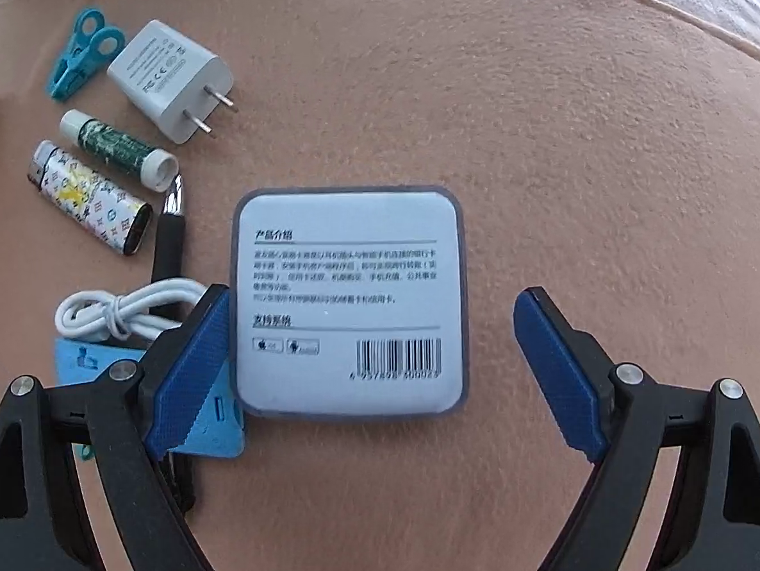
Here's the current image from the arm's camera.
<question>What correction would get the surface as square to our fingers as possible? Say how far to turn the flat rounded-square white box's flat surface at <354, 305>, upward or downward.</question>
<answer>turn it 32 degrees down</answer>
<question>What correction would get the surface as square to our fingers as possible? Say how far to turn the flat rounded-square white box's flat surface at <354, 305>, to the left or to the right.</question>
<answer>turn it 1 degree right</answer>
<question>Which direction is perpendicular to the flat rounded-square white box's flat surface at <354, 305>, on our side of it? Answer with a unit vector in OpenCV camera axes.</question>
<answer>[0.00, -0.03, -1.00]</answer>
